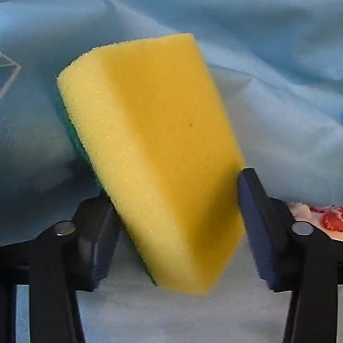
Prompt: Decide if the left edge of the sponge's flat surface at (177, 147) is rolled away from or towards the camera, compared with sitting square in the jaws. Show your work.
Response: Normal (right, down, forward): (0.75, -0.08, -0.66)
Line between the fingertips: (1.00, 0.01, -0.03)
Result: towards

